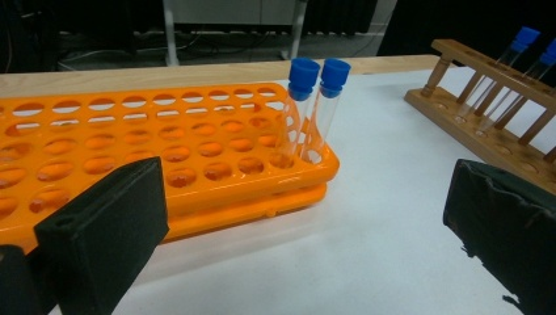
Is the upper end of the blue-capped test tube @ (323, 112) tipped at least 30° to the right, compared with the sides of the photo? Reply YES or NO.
NO

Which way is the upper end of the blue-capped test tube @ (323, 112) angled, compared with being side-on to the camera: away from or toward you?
toward

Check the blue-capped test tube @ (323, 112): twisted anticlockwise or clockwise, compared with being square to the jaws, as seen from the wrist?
clockwise

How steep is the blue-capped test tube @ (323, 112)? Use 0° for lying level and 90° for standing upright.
89°

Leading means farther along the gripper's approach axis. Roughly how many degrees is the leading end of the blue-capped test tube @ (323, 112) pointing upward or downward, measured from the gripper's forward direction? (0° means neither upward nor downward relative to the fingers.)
down by 66°

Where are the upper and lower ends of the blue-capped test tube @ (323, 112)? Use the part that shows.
(339, 59) and (308, 161)

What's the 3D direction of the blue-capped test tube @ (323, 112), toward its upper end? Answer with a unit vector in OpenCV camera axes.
(0.15, -0.74, -0.66)

